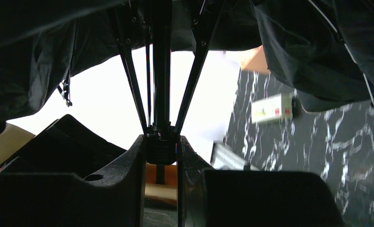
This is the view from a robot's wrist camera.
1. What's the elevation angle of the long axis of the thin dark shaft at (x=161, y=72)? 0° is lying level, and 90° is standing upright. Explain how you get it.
Ends: lower (x=161, y=135); upper (x=162, y=0)
Axis, upper to lower (right, down, forward): (-0.04, 0.95, 0.31)
Up: (-0.93, -0.10, -0.35)
Result: 10 deg
